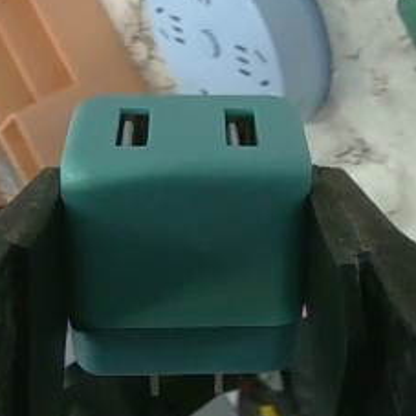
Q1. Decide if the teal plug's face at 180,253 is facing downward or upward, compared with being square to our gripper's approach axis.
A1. up

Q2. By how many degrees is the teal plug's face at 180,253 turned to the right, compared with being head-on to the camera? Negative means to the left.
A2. 1

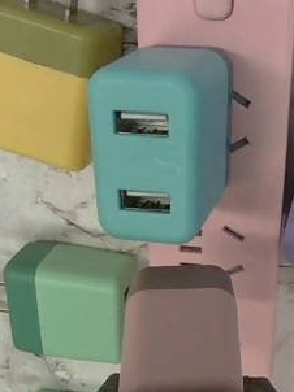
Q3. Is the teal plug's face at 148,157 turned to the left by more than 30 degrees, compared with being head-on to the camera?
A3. no

